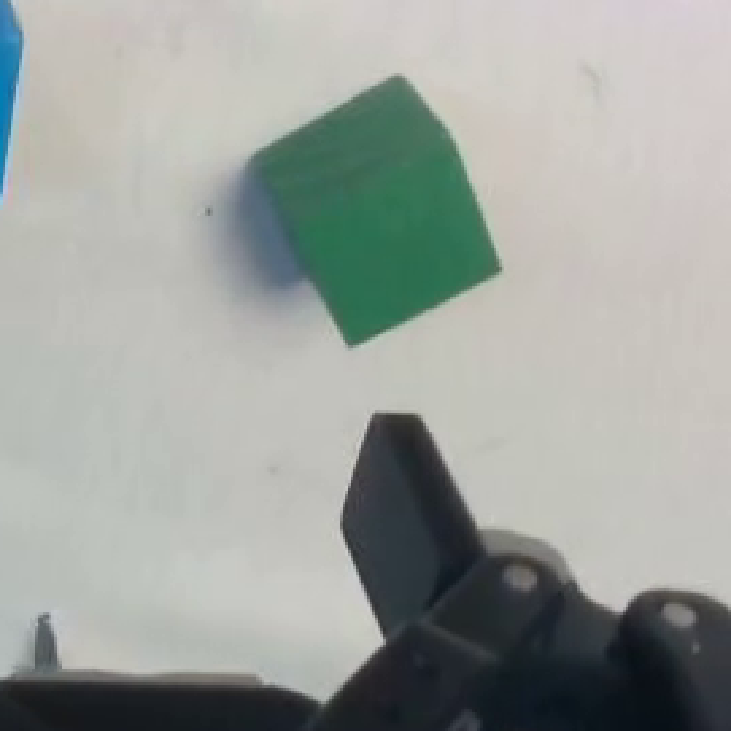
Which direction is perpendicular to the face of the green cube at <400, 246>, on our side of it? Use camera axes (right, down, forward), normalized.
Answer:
[0.19, 0.44, -0.88]
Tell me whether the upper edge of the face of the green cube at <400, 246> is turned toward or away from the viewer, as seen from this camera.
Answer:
Toward
